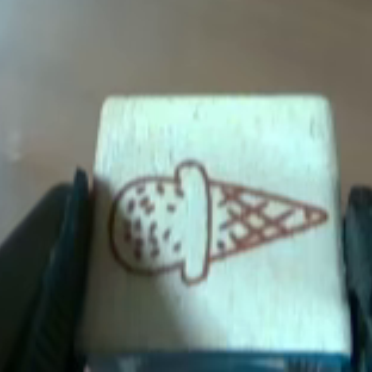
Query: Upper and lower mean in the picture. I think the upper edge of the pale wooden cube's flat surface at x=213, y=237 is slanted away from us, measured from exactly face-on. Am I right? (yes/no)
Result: Yes.
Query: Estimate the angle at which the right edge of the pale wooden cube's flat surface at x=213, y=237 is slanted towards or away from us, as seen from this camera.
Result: 3 deg towards us.
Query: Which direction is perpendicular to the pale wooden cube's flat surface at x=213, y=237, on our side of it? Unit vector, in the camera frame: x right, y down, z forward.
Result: (-0.09, -0.31, -0.95)
